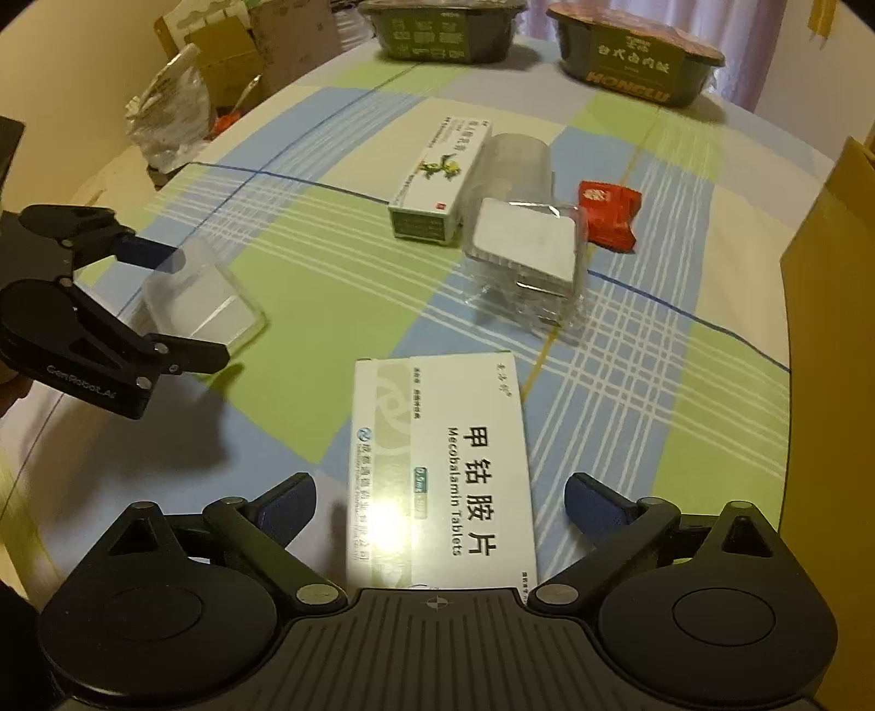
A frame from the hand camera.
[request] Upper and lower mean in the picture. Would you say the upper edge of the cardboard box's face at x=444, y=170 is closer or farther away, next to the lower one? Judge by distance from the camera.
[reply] farther away
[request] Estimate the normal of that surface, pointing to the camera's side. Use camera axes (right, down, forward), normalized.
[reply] (-0.09, -0.49, -0.87)
